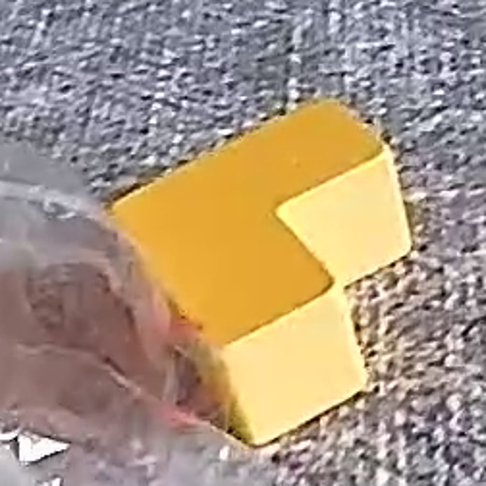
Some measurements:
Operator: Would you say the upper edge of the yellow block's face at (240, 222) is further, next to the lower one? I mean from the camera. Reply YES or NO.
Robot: YES
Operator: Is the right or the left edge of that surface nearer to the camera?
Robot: the right edge
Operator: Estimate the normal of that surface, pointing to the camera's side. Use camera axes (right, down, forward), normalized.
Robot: [-0.22, -0.72, -0.66]
